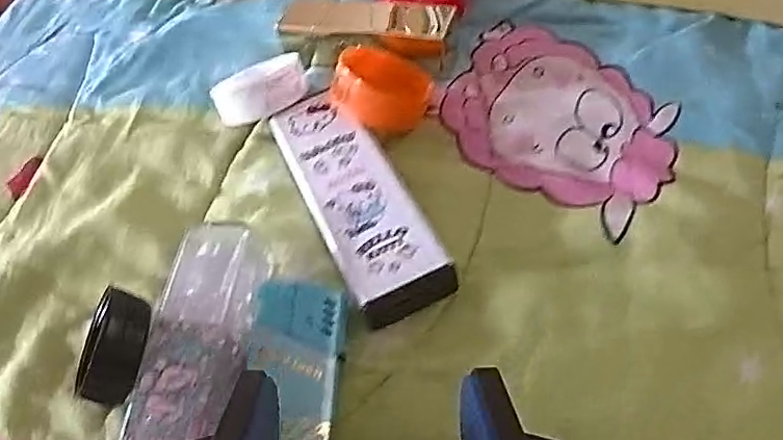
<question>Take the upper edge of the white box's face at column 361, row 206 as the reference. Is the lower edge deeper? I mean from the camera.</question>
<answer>no</answer>
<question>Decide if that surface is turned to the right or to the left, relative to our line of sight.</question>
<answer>to the left</answer>
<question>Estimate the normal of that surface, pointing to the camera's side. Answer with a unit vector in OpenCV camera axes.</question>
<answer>(-0.19, -0.59, -0.79)</answer>
